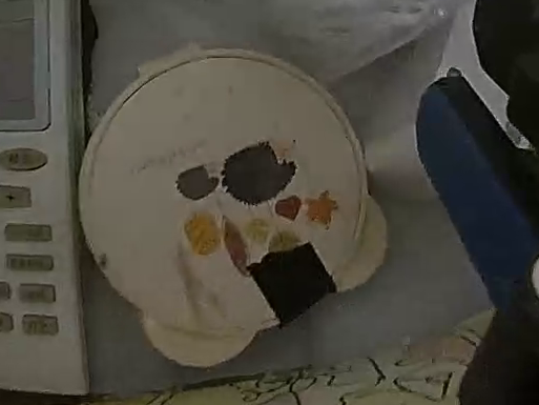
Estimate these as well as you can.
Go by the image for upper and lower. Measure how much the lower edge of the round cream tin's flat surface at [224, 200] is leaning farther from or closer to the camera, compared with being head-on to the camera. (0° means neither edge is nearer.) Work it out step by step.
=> Normal (right, down, forward): [0.33, 0.00, -0.94]
Result: 0°.
